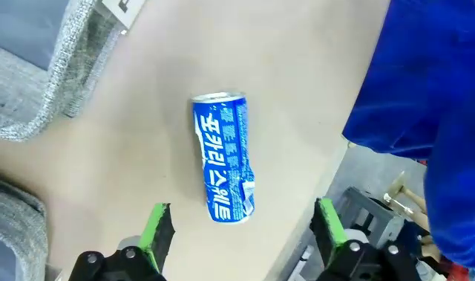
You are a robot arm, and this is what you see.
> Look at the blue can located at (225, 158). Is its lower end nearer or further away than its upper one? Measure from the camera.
Further away.
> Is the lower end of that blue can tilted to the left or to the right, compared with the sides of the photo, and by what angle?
8° right.
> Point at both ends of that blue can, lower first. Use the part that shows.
(235, 223) and (216, 93)
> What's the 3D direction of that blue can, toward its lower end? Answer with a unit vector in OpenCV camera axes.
(0.11, 0.93, 0.35)
